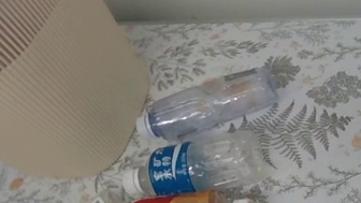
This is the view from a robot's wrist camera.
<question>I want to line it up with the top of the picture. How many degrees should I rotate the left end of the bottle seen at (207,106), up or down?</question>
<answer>turn it 20° up</answer>
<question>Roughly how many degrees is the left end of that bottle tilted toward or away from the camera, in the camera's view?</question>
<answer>8° away</answer>
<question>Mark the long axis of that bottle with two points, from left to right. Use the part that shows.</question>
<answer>(138,131) and (275,81)</answer>
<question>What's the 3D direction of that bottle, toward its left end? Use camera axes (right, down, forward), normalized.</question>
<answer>[-0.92, 0.35, 0.18]</answer>
